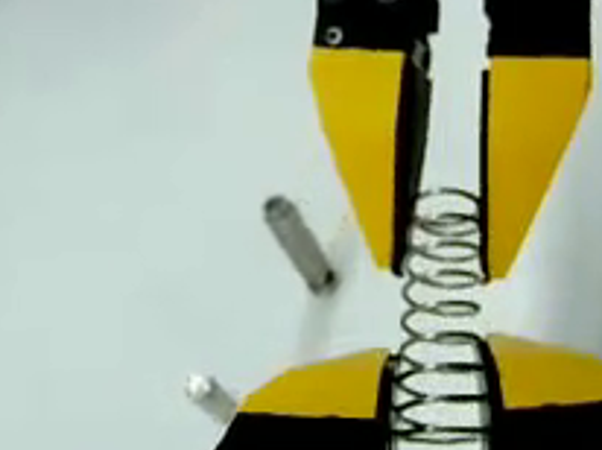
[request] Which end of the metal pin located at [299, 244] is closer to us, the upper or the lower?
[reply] Upper
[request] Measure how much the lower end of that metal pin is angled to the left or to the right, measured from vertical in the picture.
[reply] Right by 31°
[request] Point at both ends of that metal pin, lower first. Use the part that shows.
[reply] [328, 290] and [271, 196]
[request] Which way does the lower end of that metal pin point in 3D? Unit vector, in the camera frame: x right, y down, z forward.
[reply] [0.37, 0.66, 0.66]
